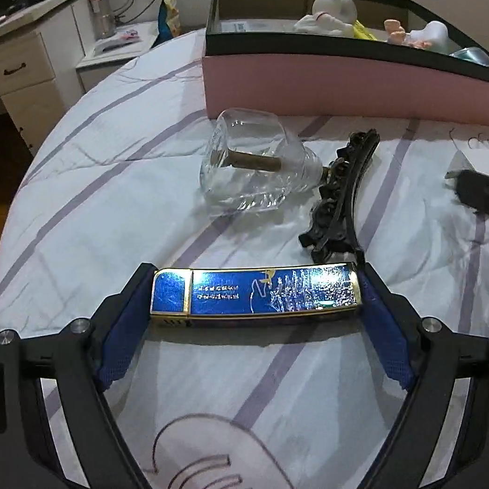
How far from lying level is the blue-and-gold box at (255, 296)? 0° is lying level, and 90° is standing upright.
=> 2°
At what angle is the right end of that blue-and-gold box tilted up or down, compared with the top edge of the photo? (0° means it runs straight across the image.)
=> 3° up
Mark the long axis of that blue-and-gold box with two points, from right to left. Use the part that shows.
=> (359, 286) and (150, 297)
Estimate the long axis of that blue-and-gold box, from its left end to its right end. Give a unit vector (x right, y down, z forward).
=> [1.00, -0.04, -0.02]
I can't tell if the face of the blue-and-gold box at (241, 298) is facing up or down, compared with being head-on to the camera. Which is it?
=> up
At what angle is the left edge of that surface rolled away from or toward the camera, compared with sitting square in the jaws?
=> 1° away from the camera
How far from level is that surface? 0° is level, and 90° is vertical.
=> 2°
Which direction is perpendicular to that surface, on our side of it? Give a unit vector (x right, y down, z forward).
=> [-0.03, -0.47, -0.88]
